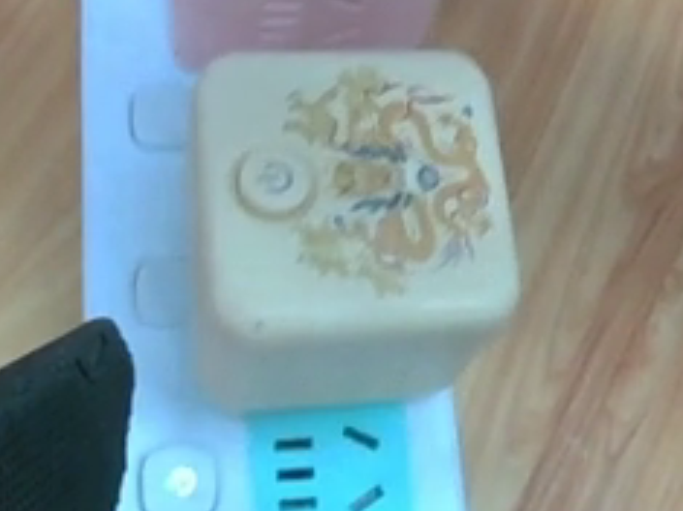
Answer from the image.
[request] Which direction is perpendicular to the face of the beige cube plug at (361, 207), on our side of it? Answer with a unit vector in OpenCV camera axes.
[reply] x=0.12, y=-0.34, z=-0.93
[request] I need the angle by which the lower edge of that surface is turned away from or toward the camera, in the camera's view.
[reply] 22 deg toward.
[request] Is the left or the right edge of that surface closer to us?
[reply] Left.
